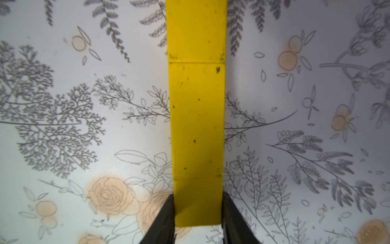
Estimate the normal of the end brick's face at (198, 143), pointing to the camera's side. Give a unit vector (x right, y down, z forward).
(0.06, 0.17, -0.98)
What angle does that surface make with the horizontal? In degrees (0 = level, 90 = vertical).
1 degree
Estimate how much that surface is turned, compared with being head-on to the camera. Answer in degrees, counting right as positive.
5
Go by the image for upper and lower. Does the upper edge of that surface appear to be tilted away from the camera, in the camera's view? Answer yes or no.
no
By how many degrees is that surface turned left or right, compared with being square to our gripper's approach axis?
right by 5 degrees
